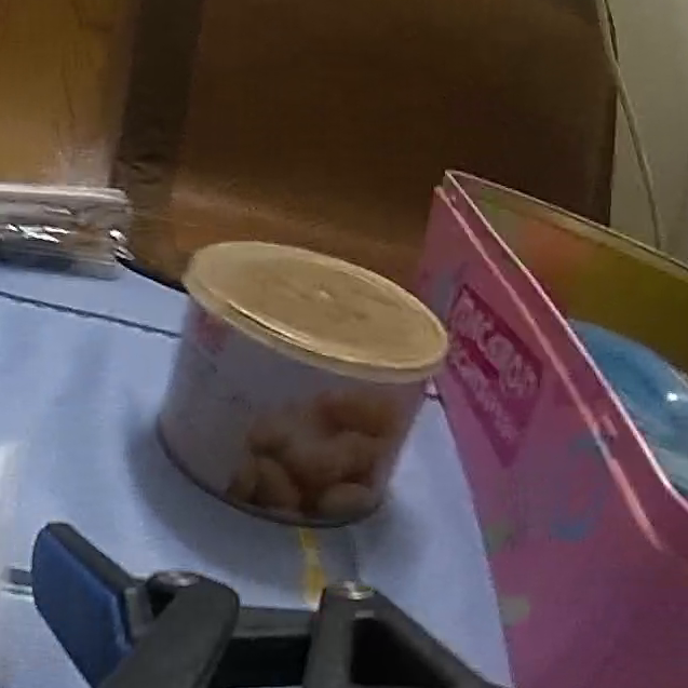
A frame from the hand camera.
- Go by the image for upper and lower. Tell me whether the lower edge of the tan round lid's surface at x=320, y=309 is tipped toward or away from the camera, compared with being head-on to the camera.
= Toward the camera.
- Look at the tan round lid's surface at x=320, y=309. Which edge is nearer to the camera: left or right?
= The left edge.
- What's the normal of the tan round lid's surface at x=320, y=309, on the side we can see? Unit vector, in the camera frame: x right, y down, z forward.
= x=0.32, y=-0.87, z=-0.37
